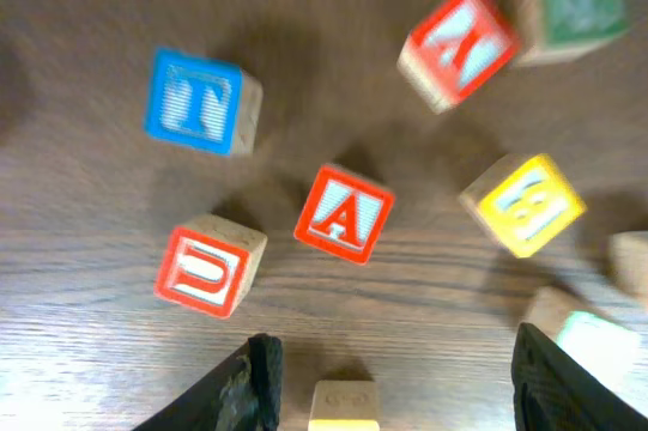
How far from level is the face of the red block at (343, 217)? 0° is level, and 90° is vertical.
0 degrees

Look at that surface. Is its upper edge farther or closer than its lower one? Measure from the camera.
closer

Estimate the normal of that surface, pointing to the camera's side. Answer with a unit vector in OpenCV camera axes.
x=-0.09, y=0.16, z=-0.98

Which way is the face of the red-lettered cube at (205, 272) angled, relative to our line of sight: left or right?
left

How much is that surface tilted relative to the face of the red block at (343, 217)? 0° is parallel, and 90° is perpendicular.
1 degree

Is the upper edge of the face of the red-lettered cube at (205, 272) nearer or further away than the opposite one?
nearer

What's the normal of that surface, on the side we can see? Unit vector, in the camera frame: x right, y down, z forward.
x=-0.11, y=0.18, z=-0.98

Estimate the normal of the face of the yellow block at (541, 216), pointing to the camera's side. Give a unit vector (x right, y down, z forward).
x=-0.09, y=0.19, z=-0.98

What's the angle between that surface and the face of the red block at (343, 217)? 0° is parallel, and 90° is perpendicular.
2 degrees

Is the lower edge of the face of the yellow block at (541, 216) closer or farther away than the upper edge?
farther away

